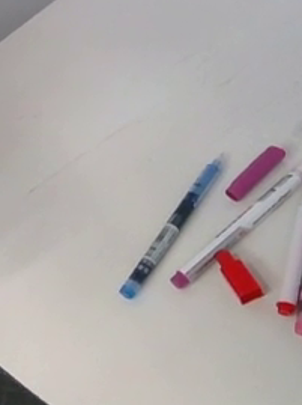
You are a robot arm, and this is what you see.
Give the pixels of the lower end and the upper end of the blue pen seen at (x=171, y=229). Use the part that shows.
(x=125, y=297) and (x=221, y=157)
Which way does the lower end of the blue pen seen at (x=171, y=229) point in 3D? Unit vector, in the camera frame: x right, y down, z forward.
[-0.49, 0.76, -0.42]
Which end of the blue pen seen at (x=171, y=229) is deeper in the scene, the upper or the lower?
upper
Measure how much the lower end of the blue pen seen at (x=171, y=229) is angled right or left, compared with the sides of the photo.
left by 34 degrees
